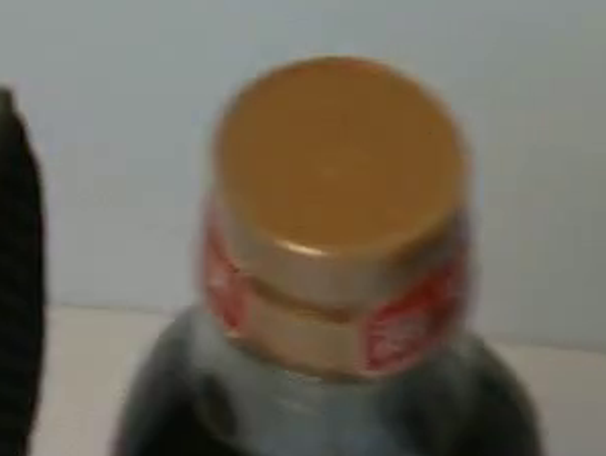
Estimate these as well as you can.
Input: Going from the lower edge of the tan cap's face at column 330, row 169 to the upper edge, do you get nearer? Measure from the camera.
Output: No.
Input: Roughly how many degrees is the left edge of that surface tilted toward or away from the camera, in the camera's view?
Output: Toward by 2 degrees.
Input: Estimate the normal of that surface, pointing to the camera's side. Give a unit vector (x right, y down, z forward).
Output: x=0.02, y=-0.64, z=-0.76
